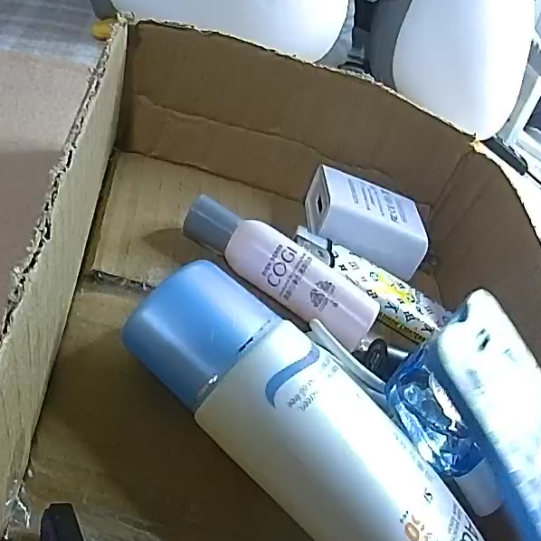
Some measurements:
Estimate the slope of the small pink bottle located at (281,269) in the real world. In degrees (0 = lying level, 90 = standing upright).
5 deg
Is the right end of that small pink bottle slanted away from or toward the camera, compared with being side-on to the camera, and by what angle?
toward by 8 deg
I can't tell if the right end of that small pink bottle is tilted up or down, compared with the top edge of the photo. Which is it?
down
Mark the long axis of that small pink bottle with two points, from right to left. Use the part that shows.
(371,329) and (187,213)
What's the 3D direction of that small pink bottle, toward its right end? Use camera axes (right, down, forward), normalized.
[0.85, 0.50, -0.15]
